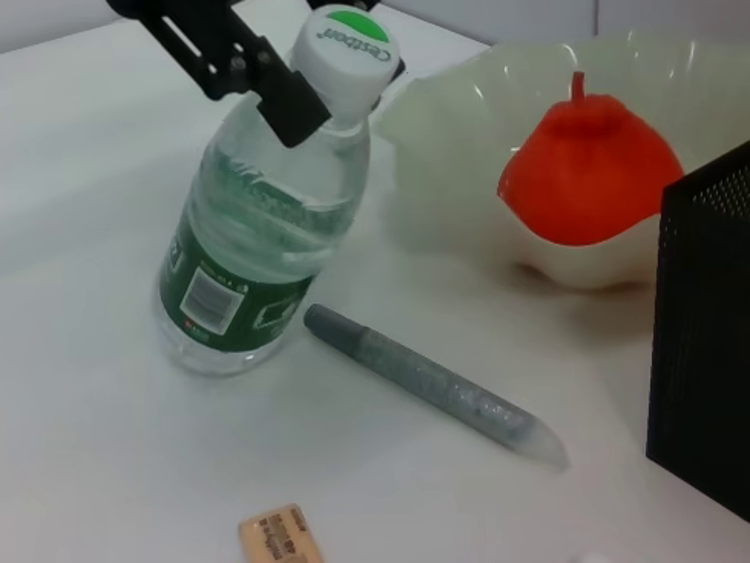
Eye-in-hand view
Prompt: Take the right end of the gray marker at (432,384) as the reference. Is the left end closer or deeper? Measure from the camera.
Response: Deeper

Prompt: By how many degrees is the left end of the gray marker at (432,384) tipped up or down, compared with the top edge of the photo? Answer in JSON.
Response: {"direction": "up", "degrees": 29}

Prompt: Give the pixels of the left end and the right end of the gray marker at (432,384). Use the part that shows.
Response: (306,313) and (570,461)

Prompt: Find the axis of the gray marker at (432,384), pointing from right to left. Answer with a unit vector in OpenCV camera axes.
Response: x=-0.73, y=-0.35, z=0.59

